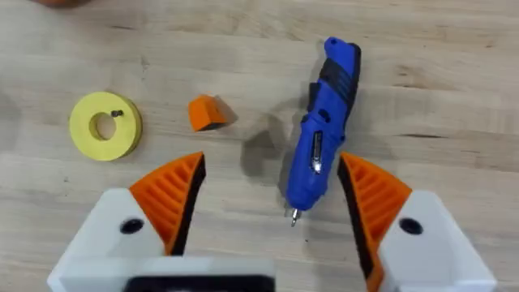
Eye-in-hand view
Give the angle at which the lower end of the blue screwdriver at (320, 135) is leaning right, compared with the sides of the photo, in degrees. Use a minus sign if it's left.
-17
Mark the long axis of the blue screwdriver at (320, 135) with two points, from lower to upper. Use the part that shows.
(292, 226) and (349, 40)
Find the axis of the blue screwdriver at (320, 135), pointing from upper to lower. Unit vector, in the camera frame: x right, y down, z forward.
x=-0.28, y=0.96, z=0.07
